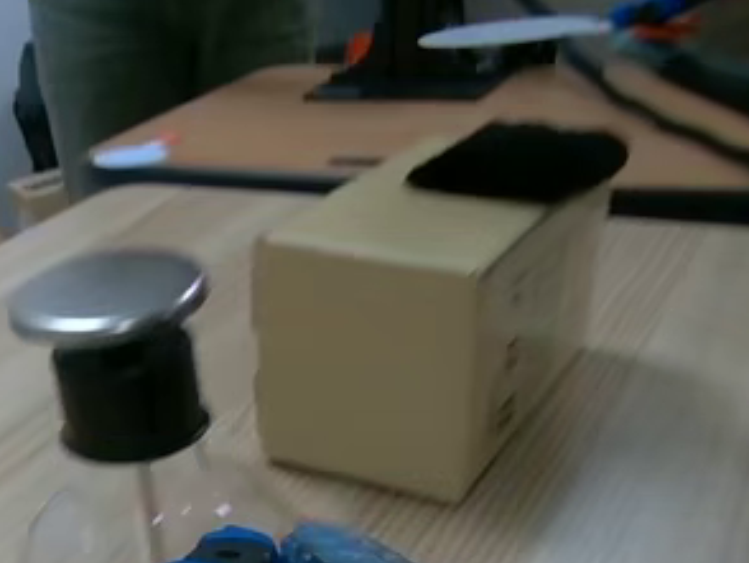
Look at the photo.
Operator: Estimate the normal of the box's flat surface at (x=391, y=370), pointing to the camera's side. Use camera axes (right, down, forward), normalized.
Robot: x=-0.42, y=0.31, z=-0.86
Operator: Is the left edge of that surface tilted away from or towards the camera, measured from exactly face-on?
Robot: Away.
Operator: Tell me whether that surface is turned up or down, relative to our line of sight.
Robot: Down.
